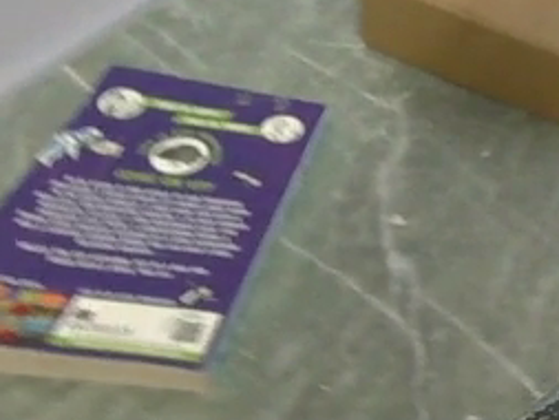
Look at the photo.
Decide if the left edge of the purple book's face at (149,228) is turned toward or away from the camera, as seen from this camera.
away
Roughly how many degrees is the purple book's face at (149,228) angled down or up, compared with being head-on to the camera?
42 deg up
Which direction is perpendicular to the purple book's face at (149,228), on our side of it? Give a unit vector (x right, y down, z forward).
x=-0.10, y=-0.67, z=-0.74
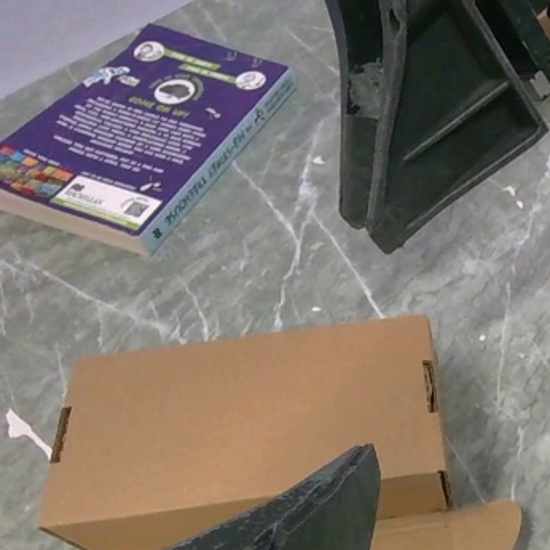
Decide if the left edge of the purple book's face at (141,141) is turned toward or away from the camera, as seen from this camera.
away
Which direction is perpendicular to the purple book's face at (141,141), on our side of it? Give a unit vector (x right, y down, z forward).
x=-0.23, y=-0.63, z=-0.74
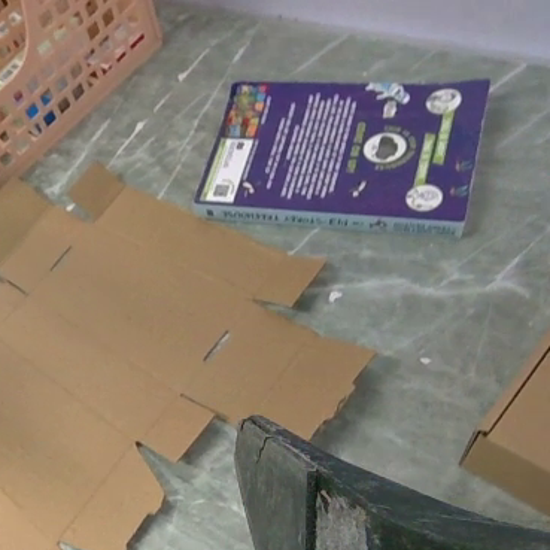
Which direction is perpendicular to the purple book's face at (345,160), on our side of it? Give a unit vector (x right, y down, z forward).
x=-0.10, y=-0.52, z=-0.85
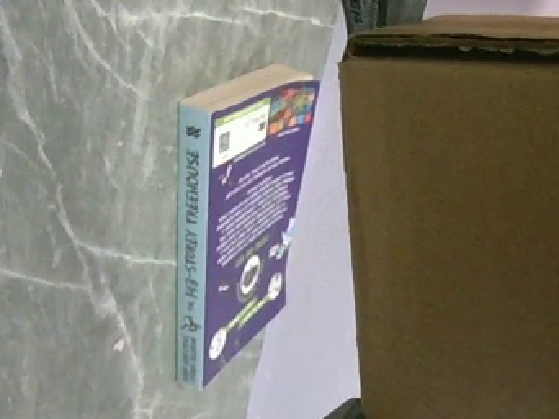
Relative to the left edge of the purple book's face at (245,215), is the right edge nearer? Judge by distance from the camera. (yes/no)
no
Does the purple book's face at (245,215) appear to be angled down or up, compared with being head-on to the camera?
down
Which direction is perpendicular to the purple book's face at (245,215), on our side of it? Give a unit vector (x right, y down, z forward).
x=0.89, y=0.29, z=-0.35
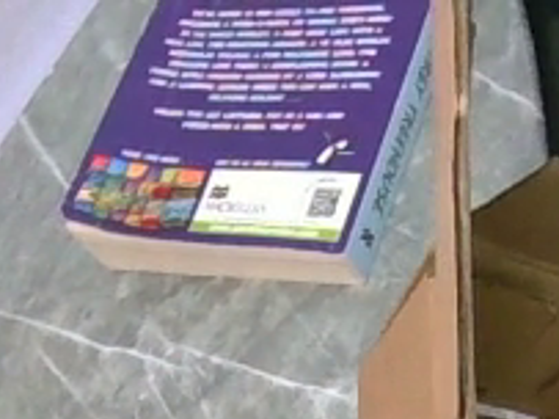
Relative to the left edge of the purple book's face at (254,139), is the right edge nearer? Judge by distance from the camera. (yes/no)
yes
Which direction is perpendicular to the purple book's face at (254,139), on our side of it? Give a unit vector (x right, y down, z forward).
x=-0.45, y=-0.58, z=-0.68
